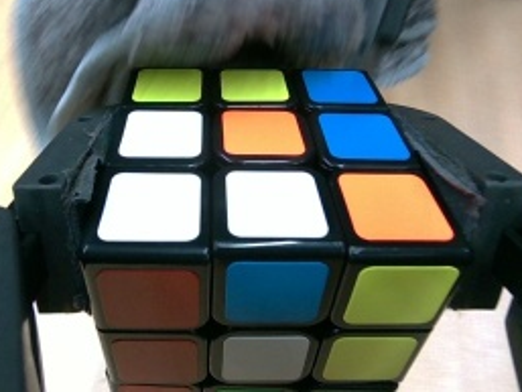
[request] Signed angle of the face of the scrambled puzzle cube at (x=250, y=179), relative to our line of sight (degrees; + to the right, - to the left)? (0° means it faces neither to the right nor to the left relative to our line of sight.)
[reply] 3
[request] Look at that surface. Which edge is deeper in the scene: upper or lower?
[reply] Upper.
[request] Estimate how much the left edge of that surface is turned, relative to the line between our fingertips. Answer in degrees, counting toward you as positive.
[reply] 0
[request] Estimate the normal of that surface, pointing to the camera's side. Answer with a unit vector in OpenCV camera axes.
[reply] [0.06, -0.69, -0.73]
